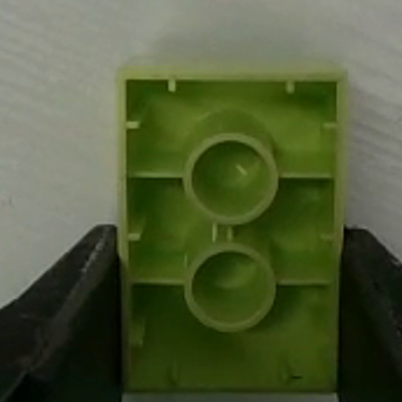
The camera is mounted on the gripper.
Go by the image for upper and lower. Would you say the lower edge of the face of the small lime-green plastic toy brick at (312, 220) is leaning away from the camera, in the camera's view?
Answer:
Yes.
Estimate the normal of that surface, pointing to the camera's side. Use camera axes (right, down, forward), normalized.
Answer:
(-0.04, 0.12, -0.99)
